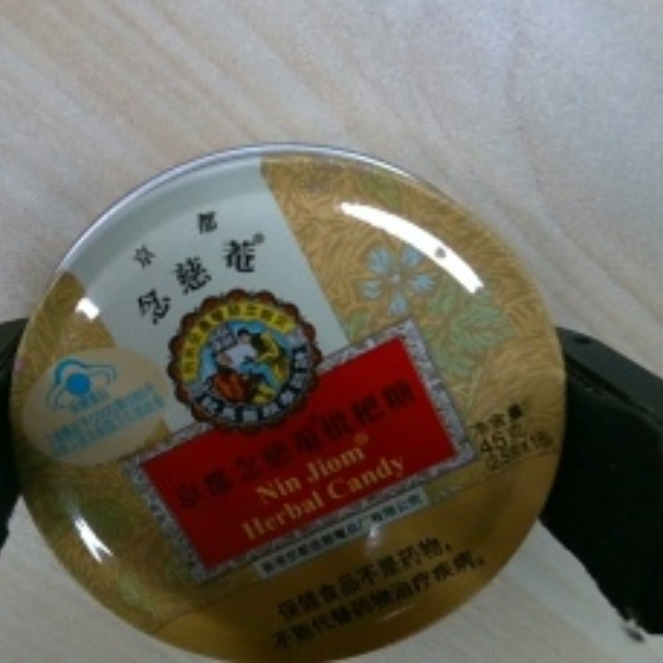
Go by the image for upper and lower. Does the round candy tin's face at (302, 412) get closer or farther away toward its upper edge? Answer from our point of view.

Closer.

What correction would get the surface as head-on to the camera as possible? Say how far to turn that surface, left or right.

Turn it left by 8 degrees.

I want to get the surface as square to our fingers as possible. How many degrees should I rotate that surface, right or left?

0 degrees.

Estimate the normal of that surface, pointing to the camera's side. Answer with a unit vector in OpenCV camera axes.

[0.18, 0.27, -0.95]

